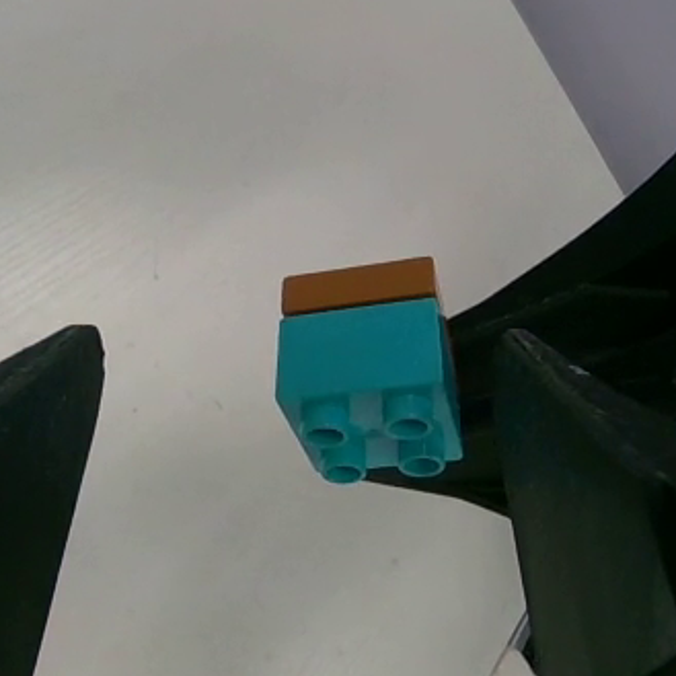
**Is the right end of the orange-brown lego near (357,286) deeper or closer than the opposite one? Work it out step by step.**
Ends: right (435,276); left (280,295)
Axis, left to right (right, down, forward): (0.97, -0.11, -0.21)
Result: Closer

